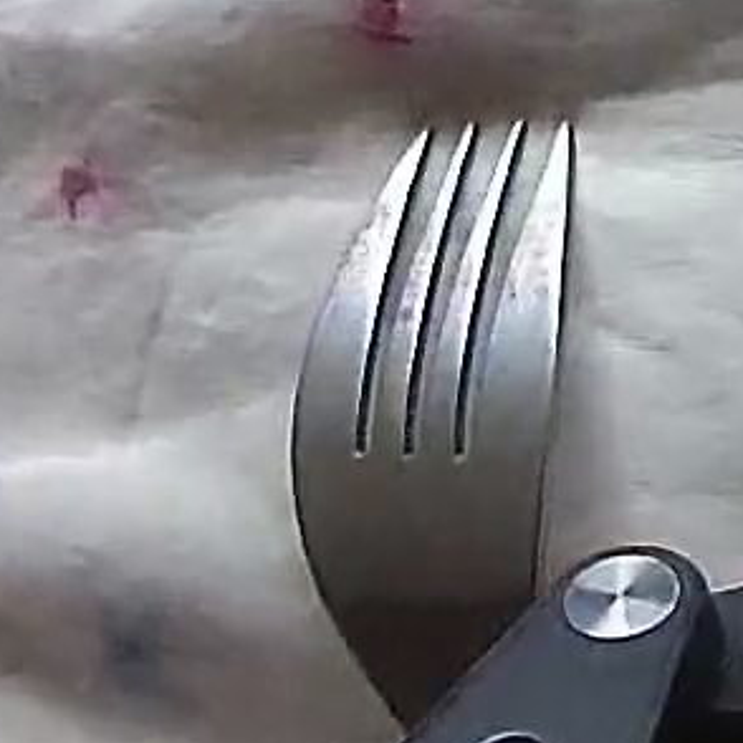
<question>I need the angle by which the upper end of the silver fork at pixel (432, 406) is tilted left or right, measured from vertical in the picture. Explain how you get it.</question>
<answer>Ends: upper (496, 96); lower (395, 718)
Result: 9 deg right</answer>
